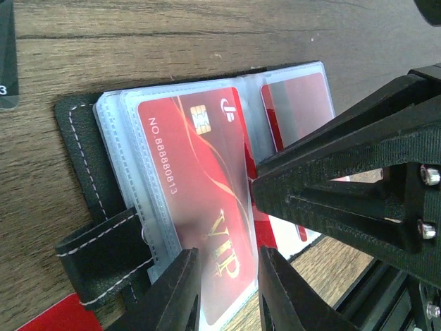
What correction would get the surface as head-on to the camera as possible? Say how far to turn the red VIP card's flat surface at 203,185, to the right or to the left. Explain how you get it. Normal (right, down, forward): x=0.63, y=-0.08, z=-0.77
Result: turn it 36 degrees left
